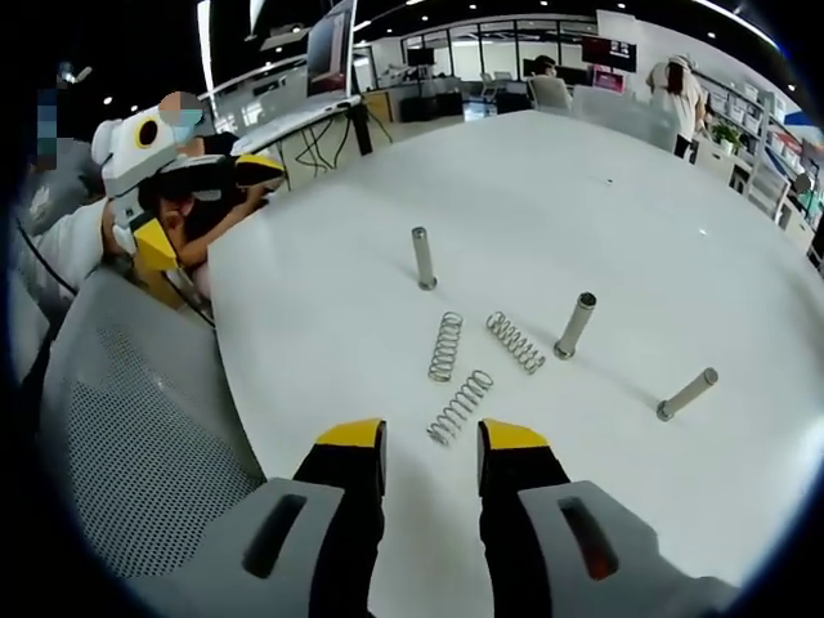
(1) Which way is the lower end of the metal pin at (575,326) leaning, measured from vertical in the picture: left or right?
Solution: left
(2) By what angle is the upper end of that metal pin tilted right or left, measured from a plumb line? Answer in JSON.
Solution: {"direction": "none", "degrees": 0}
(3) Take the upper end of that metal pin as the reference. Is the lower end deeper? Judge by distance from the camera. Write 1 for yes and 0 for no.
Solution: 1
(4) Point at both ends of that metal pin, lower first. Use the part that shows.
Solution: (559,358) and (590,293)
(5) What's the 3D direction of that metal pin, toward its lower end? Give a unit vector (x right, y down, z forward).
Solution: [0.18, 0.63, 0.75]
